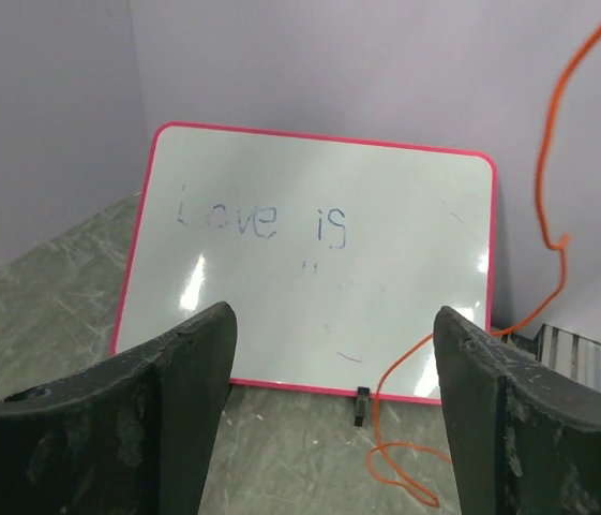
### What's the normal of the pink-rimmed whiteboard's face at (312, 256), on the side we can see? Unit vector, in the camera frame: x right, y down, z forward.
[-0.10, -0.20, -0.98]

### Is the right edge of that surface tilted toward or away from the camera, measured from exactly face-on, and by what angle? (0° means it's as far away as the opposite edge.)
Toward by 4 degrees.

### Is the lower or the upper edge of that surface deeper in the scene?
Upper.

